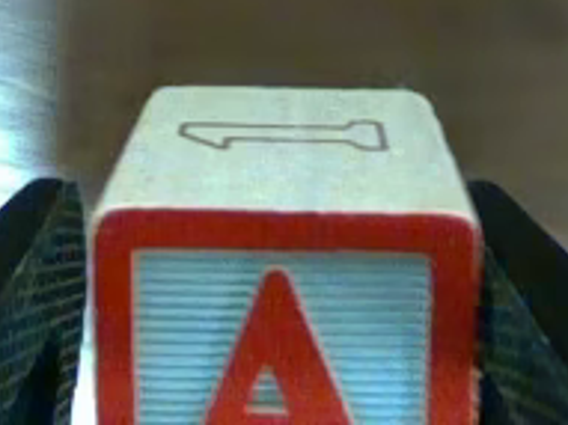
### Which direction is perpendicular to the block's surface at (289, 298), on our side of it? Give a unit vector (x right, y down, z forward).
(0.00, 0.33, -0.94)

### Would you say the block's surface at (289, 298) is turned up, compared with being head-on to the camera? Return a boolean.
False

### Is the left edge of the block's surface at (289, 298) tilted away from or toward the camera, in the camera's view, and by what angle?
0°

